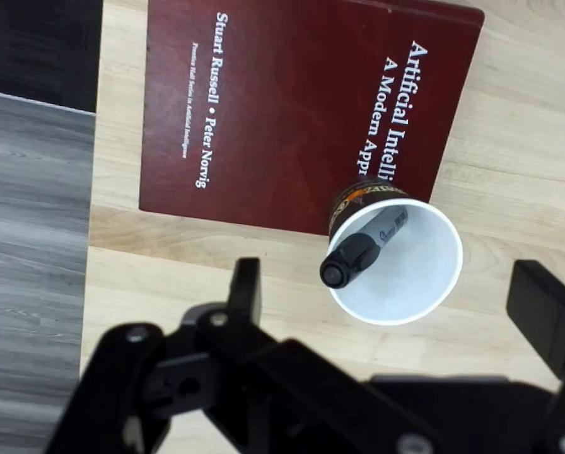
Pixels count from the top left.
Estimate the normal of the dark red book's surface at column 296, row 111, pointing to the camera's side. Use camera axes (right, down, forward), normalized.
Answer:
x=0.01, y=0.38, z=-0.92
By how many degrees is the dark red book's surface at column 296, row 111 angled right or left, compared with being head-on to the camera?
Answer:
Right by 2 degrees
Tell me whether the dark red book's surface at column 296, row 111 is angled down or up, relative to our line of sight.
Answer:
Down
